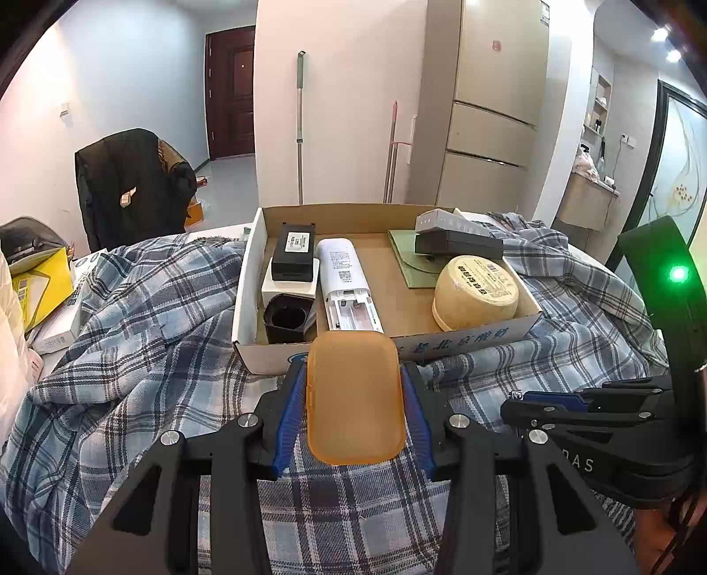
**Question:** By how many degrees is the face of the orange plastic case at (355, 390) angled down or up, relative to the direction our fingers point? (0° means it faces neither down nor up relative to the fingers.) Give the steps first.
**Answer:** Normal (right, down, forward): x=0.09, y=-0.42, z=-0.90
Fingers: x=-0.01, y=-0.22, z=0.97
Result: Up by 38 degrees

